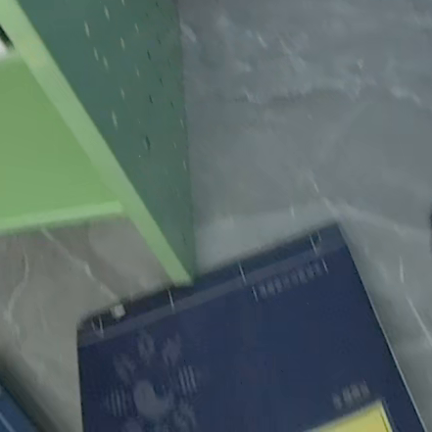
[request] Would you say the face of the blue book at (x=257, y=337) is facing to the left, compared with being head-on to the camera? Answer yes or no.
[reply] Yes.
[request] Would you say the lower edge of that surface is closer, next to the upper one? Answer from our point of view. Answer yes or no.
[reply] Yes.
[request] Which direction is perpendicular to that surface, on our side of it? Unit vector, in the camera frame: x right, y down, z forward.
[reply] [-0.25, -0.42, -0.87]
